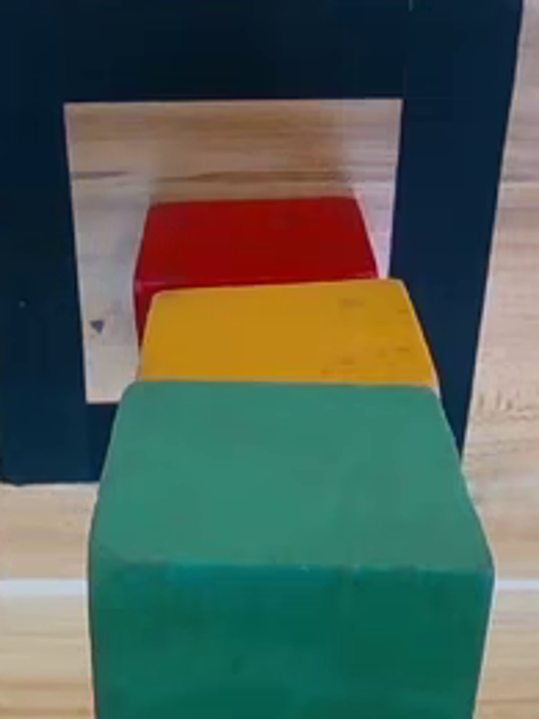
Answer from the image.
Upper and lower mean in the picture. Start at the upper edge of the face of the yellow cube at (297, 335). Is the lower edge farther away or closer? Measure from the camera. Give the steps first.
Normal (right, down, forward): [0.02, -0.91, -0.42]
Result: Closer

